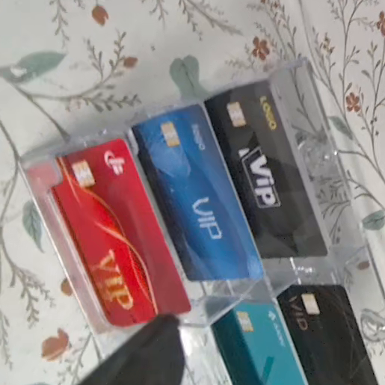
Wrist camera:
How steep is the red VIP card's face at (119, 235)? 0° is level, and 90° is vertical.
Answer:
61°.
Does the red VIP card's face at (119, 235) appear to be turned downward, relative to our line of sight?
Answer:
Yes.
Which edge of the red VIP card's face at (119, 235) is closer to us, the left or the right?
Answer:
The right edge.
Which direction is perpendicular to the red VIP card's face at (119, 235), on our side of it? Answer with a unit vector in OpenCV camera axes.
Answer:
[-0.50, 0.40, -0.77]
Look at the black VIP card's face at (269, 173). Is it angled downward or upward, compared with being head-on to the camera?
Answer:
Downward.
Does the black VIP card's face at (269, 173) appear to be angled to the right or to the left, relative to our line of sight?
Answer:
To the left.
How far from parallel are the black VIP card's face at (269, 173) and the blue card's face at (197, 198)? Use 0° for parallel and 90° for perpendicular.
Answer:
3°.
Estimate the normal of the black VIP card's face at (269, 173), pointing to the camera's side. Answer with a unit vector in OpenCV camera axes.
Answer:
[-0.69, 0.45, -0.57]
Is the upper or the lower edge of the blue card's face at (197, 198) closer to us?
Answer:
The upper edge.
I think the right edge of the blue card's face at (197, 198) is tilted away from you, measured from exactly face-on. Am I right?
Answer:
No.
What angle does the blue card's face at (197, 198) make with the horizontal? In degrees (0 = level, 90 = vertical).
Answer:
74°.
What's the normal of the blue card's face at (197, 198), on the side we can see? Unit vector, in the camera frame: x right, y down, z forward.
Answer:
[-0.66, 0.44, -0.61]
